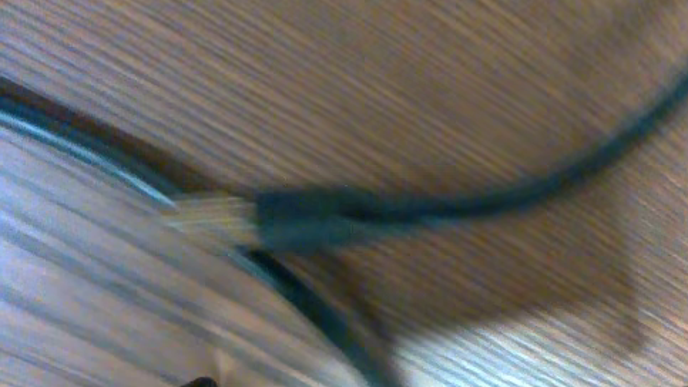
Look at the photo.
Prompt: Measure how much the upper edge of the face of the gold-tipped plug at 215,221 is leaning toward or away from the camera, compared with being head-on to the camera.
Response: Toward by 5 degrees.

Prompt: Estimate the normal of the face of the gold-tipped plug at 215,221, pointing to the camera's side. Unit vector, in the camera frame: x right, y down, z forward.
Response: [-0.06, 0.02, -1.00]

